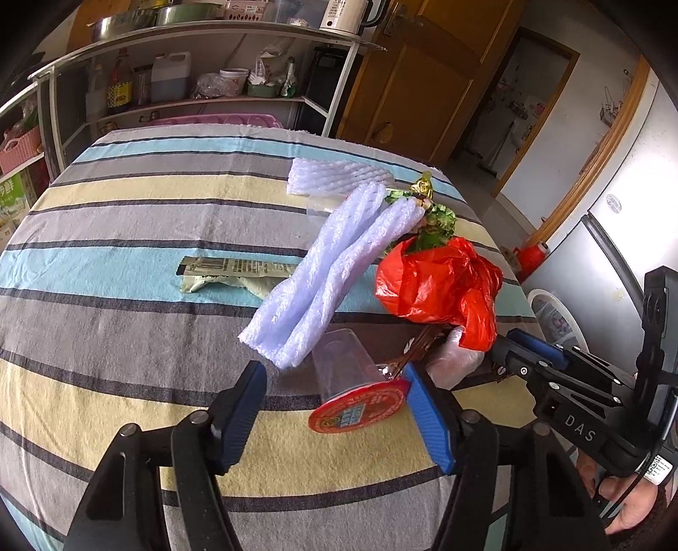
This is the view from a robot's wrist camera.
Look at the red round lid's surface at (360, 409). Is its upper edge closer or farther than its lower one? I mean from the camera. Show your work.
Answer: Normal (right, down, forward): [0.24, 0.52, -0.82]
Result: Closer.
